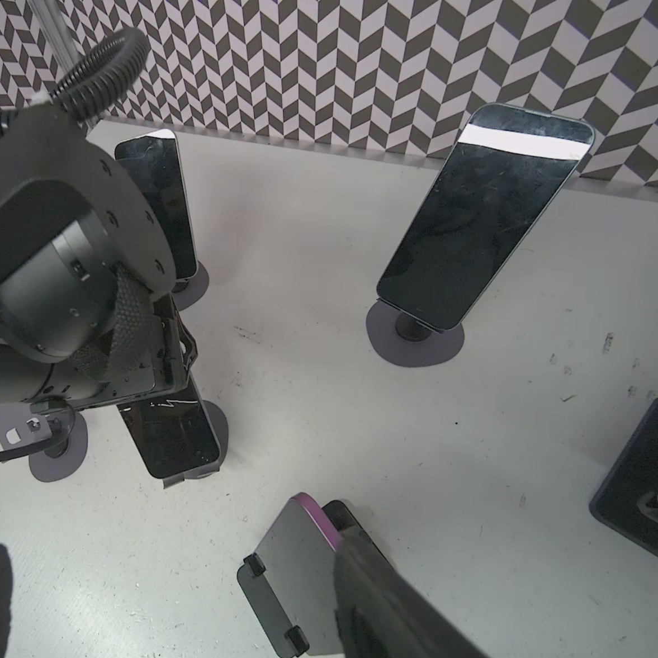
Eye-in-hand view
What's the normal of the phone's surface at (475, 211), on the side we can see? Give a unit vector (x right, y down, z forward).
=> [-0.41, 0.24, -0.88]
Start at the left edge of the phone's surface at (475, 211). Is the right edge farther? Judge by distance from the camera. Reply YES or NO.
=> NO
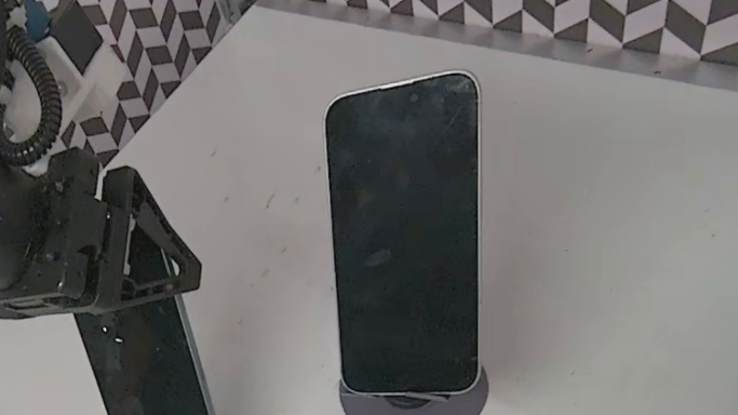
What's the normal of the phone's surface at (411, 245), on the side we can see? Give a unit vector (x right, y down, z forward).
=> [-0.18, 0.17, -0.97]
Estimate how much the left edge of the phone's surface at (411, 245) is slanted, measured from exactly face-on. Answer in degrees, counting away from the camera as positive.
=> 8
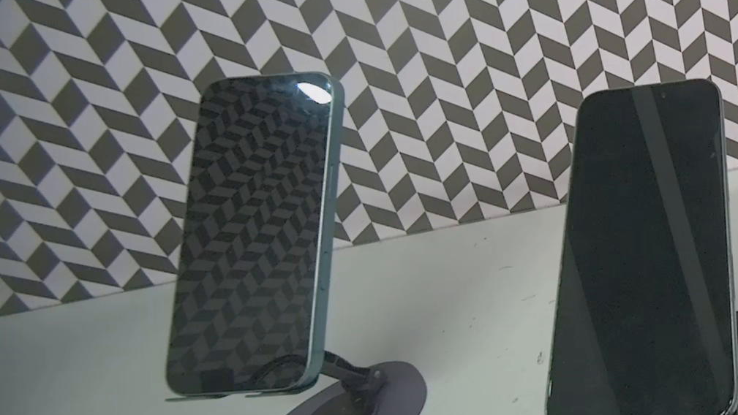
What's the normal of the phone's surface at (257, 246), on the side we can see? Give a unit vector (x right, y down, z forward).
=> [-0.64, -0.12, -0.76]
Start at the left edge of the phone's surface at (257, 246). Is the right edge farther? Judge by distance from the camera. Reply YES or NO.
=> NO
